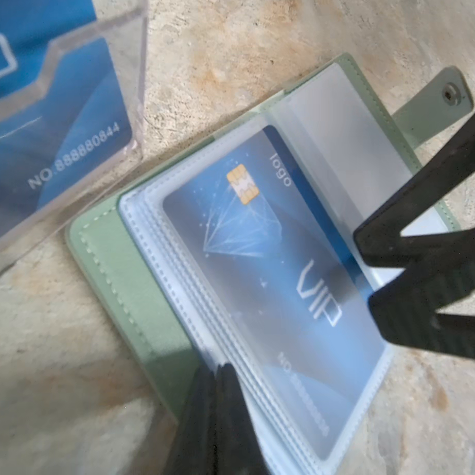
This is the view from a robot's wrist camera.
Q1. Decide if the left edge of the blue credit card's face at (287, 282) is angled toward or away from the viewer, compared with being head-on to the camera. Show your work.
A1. Normal (right, down, forward): (0.53, -0.17, -0.83)
Result: Toward the viewer.

